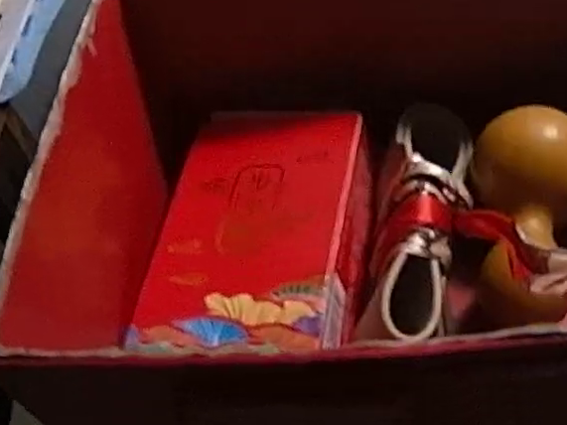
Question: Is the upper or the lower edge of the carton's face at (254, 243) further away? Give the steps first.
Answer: Normal (right, down, forward): x=-0.26, y=-0.61, z=-0.75
Result: Upper

